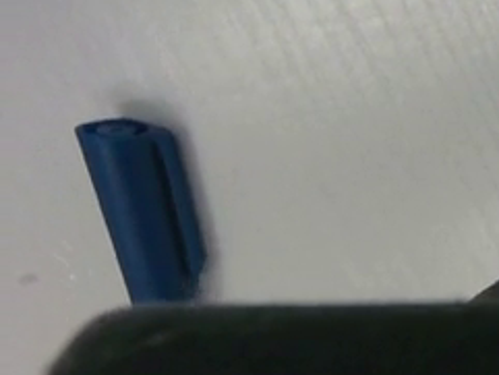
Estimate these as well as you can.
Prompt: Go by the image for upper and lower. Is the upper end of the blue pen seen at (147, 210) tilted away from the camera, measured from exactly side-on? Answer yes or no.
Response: No

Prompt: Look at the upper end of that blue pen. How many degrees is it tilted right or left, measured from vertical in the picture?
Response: 13° left

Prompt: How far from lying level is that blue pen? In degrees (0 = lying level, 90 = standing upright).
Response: 2°

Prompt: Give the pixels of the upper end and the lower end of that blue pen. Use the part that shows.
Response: (125, 115) and (170, 305)

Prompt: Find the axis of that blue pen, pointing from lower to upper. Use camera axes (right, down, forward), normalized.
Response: x=-0.18, y=-0.91, z=-0.37

